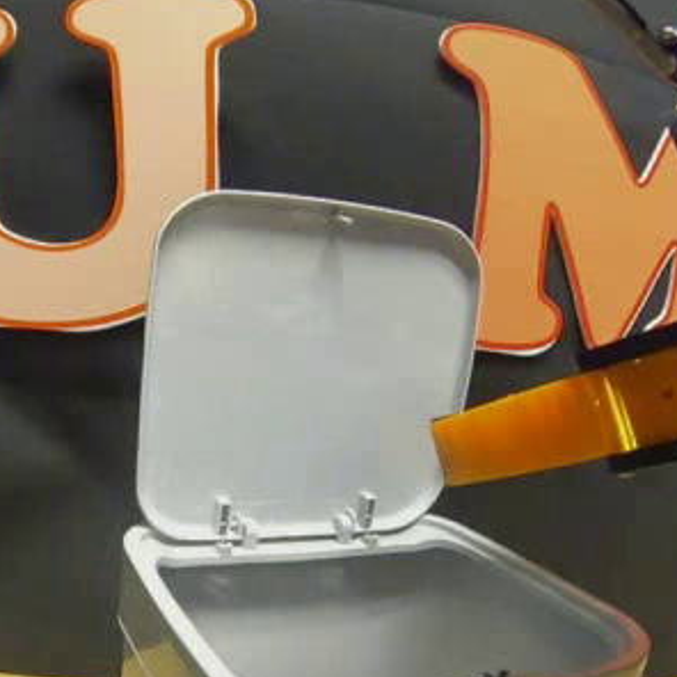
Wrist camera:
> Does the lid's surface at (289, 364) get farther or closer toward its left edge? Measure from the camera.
closer
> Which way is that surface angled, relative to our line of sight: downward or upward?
down
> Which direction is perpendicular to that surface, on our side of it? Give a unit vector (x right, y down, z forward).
(0.51, 0.14, -0.85)
